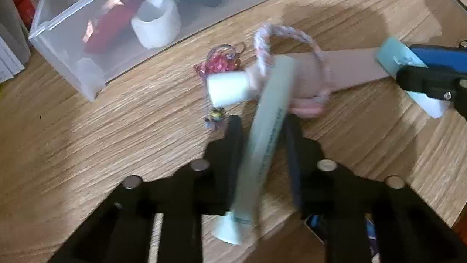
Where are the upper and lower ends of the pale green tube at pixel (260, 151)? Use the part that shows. (288, 56) and (231, 243)
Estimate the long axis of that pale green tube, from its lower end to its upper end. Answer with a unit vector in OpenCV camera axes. (0.32, -0.93, 0.17)
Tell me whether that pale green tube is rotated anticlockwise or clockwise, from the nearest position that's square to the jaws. clockwise
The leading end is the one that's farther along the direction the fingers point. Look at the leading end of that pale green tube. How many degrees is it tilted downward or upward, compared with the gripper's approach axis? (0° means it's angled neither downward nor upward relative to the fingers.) 46° upward
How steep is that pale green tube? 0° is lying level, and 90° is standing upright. 6°
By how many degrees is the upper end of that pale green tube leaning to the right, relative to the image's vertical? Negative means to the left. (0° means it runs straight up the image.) 17
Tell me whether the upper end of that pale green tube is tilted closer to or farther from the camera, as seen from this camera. farther from the camera
